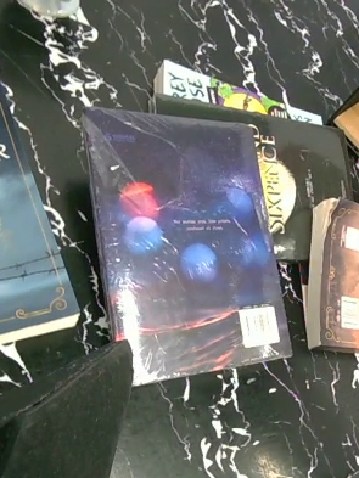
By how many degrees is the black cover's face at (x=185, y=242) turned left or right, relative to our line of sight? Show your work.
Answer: Normal (right, down, forward): x=0.34, y=-0.29, z=-0.89
Result: 22 degrees right
